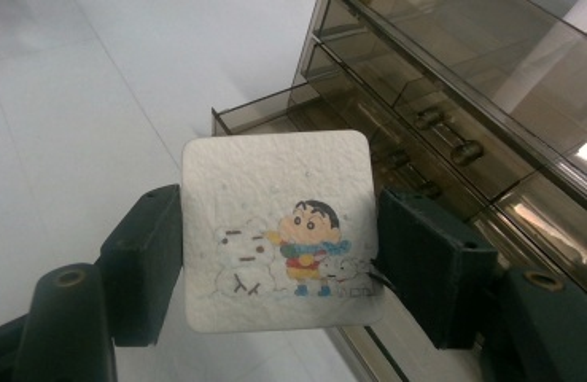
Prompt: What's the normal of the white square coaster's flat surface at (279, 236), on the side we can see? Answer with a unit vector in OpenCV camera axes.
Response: [0.12, -0.17, -0.98]

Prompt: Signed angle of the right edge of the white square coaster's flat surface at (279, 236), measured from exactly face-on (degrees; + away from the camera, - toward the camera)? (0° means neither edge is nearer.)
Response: 5

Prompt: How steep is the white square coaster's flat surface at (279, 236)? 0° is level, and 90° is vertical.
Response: 24°

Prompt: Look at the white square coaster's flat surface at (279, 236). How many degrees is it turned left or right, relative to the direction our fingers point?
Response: 0°

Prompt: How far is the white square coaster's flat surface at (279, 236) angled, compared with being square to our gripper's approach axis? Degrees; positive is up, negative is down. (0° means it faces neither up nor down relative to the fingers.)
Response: 28

